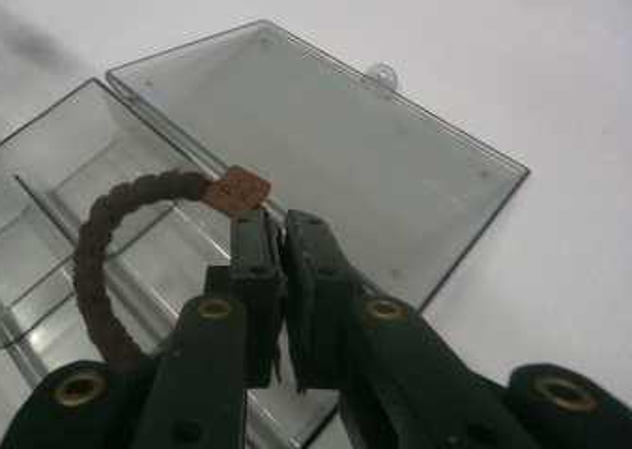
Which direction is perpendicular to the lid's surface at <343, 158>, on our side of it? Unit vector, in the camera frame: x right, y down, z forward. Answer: x=0.08, y=-0.46, z=-0.89
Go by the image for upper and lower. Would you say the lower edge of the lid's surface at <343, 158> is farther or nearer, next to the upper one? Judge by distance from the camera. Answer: nearer
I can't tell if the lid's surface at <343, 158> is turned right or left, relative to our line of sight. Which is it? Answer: right
